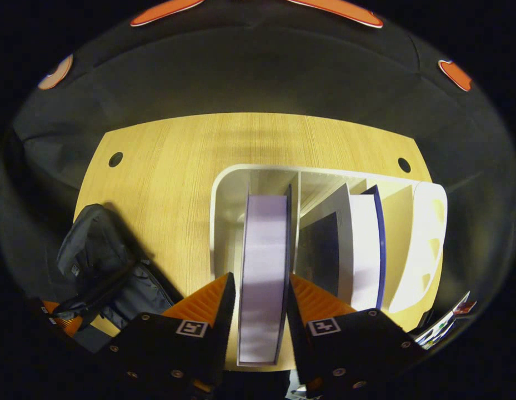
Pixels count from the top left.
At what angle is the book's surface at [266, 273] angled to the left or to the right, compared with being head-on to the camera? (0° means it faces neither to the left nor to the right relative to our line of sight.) Right by 3 degrees.
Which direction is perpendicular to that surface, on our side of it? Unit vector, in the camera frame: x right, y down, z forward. x=0.01, y=-0.34, z=-0.94
